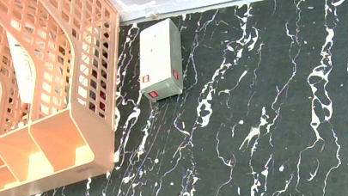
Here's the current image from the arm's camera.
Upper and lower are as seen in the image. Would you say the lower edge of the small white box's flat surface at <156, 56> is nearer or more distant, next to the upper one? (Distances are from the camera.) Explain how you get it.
Normal (right, down, forward): (-0.52, -0.50, -0.69)
Result: nearer
